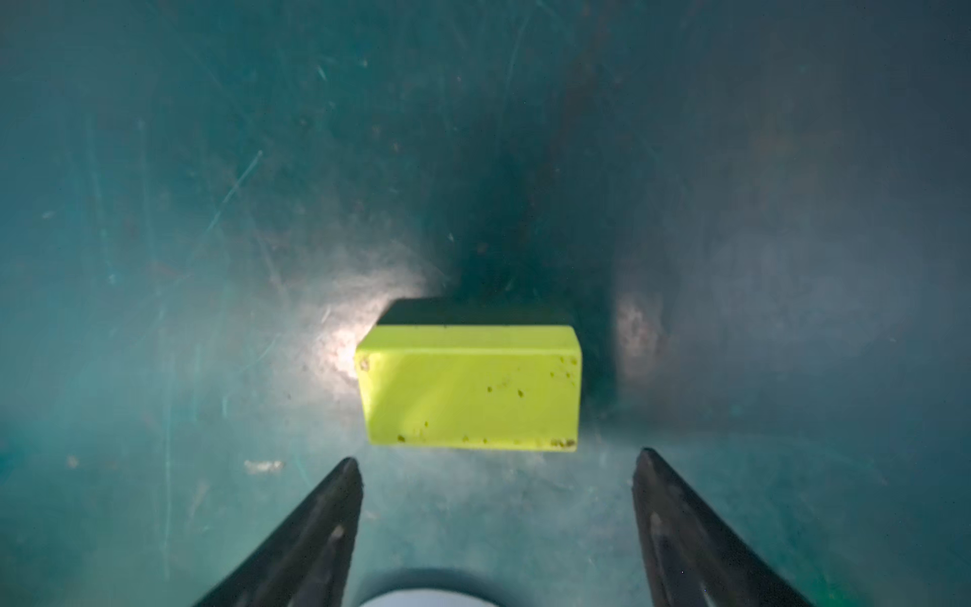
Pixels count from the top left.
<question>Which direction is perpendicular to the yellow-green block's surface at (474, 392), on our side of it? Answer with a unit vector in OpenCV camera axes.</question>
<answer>[-0.07, 0.34, -0.94]</answer>
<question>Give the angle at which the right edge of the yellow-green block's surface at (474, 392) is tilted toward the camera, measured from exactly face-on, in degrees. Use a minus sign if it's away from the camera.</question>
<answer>7</answer>
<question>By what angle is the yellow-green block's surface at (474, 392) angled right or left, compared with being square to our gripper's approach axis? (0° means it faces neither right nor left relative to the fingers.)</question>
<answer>left by 4°</answer>
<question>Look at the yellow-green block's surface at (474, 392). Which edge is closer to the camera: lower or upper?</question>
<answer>the upper edge</answer>
